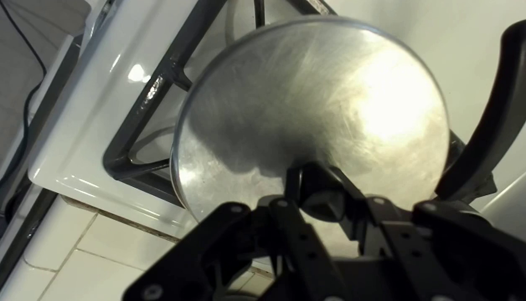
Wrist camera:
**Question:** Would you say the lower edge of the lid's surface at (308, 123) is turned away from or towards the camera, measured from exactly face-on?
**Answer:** Away.

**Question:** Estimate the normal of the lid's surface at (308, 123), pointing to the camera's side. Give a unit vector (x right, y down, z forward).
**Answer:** x=0.06, y=0.37, z=-0.93

